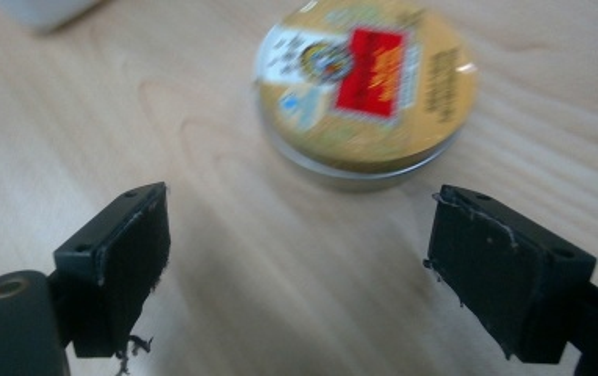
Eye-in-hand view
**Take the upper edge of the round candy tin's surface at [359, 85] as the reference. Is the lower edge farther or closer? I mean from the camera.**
Closer

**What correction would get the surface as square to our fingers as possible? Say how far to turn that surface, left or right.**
Turn it 6° right

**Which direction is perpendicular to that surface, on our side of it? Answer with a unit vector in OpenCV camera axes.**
(0.02, -0.36, -0.93)

